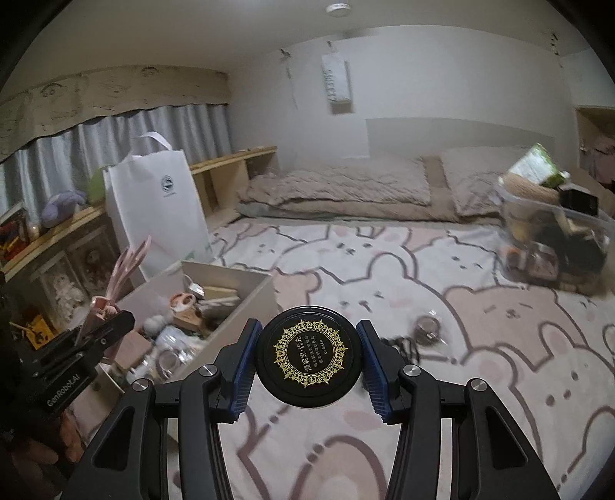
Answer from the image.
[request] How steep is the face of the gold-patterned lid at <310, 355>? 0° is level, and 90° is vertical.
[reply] 29 degrees
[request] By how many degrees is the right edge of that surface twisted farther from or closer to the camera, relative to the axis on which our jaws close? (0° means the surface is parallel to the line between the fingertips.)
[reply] 1 degree closer
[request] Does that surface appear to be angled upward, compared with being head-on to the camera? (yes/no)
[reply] yes
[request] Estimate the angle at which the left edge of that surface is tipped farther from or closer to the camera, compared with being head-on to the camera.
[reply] 0 degrees
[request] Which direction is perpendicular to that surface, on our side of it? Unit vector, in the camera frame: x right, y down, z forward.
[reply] x=-0.02, y=-0.61, z=-0.79
